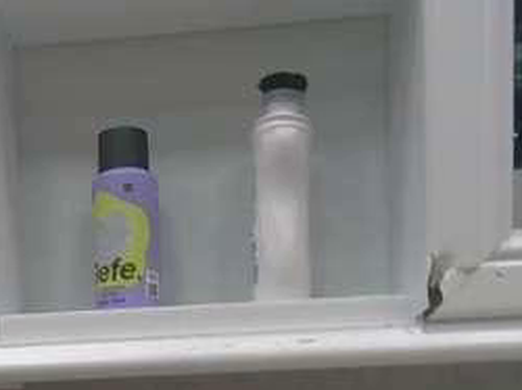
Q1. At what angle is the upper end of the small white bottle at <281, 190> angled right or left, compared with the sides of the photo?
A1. 0°

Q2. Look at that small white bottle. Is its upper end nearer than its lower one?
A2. no

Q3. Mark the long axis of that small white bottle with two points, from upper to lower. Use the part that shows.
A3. <281, 72> and <281, 298>

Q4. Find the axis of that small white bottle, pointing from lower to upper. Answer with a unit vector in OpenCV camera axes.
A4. (-0.03, -0.96, 0.28)

